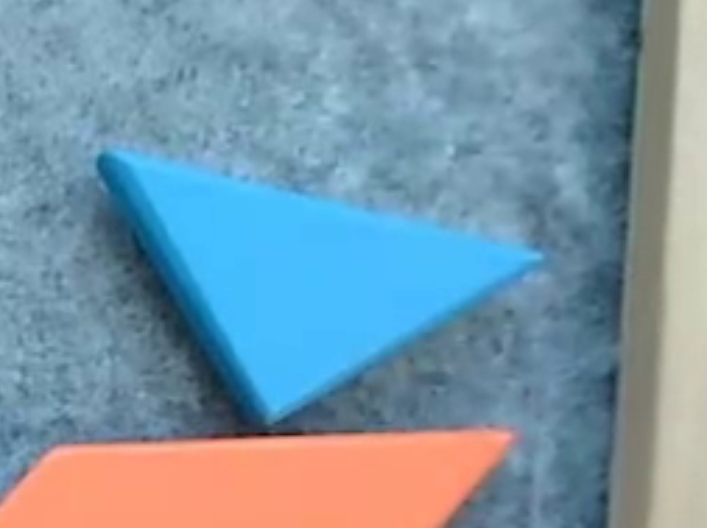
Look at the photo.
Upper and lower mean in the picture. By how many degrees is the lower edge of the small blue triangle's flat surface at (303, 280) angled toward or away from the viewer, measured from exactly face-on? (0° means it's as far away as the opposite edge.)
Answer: toward the viewer by 13 degrees
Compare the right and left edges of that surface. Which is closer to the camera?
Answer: the left edge
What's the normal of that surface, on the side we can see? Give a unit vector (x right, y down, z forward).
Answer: [0.28, -0.23, -0.93]
